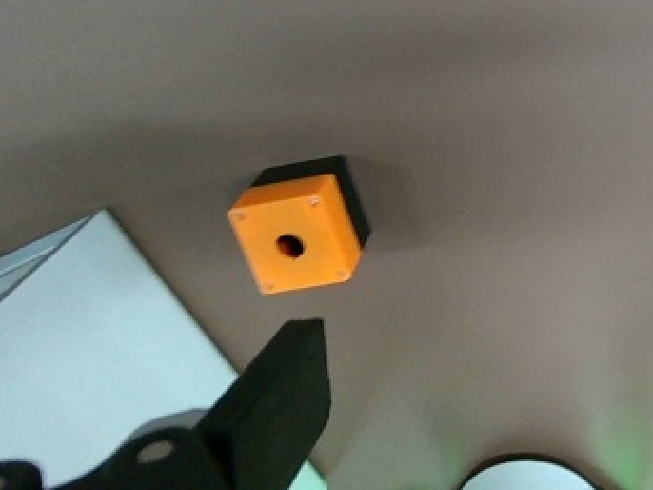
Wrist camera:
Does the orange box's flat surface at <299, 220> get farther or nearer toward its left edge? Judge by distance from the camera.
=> Farther.
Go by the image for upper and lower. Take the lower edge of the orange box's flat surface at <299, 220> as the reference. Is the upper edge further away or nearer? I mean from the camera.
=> Nearer.
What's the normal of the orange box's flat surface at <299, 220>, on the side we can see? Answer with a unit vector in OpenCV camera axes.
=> (-0.29, 0.55, -0.78)
